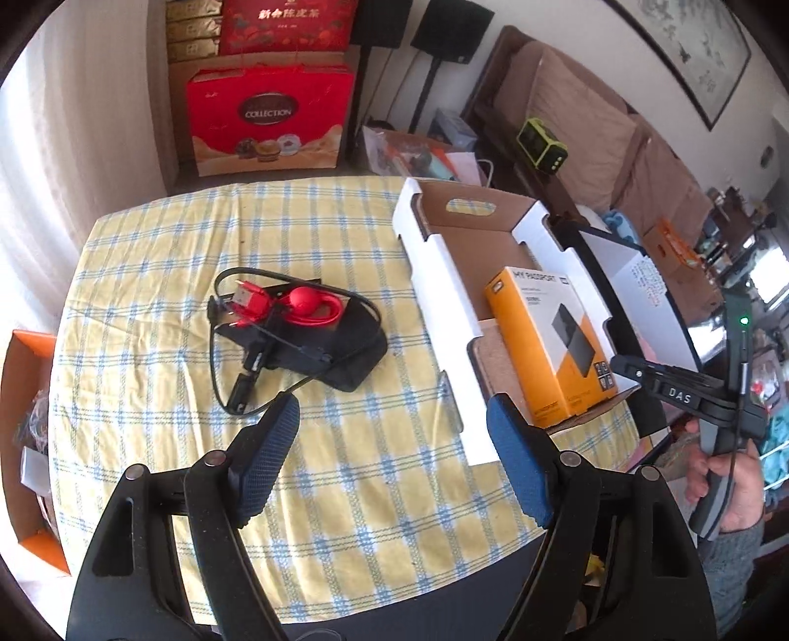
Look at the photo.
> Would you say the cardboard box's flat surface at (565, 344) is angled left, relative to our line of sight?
no
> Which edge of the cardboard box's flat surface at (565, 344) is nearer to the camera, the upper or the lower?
lower
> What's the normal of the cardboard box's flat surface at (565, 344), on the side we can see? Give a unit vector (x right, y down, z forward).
[0.36, -0.50, -0.79]
